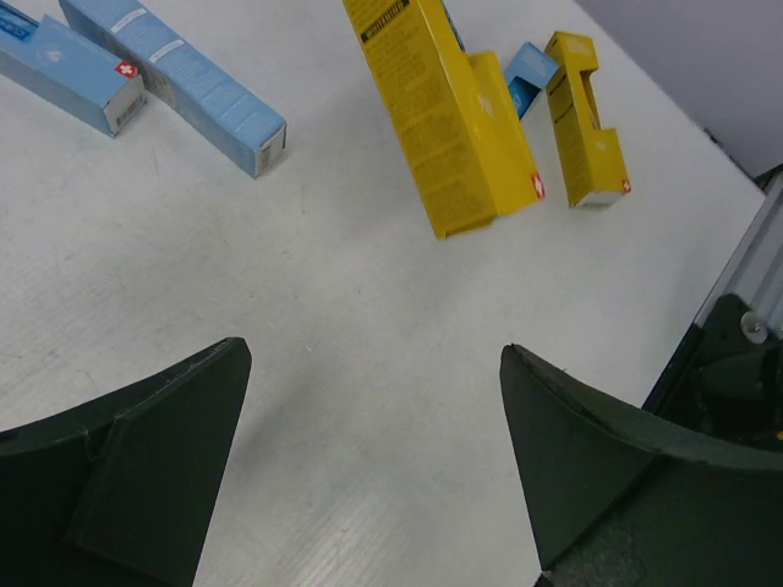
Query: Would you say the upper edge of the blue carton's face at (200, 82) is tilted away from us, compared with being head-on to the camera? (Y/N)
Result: Y
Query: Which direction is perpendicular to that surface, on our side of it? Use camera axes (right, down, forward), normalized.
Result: x=0.29, y=-0.25, z=-0.92
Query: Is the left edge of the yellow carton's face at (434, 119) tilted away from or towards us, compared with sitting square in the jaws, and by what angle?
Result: 38 degrees away.
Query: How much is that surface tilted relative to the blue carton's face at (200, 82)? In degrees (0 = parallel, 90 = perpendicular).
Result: 68 degrees.
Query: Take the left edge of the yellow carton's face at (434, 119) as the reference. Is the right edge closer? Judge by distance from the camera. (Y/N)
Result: Y
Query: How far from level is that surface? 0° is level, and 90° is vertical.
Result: 69 degrees.
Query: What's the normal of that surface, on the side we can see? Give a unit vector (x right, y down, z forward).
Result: x=-0.62, y=0.35, z=-0.70
